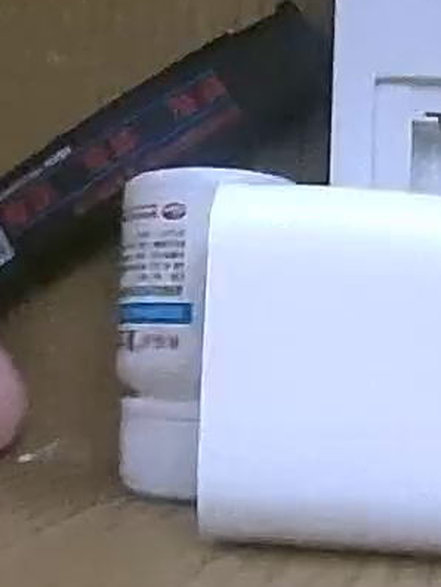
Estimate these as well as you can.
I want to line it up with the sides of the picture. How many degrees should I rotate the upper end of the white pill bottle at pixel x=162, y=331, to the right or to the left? Turn it 2° left.
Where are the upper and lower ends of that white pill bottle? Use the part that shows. x=170, y=164 and x=156, y=499
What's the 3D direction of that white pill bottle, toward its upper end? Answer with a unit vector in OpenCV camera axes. (0.04, -1.00, 0.03)
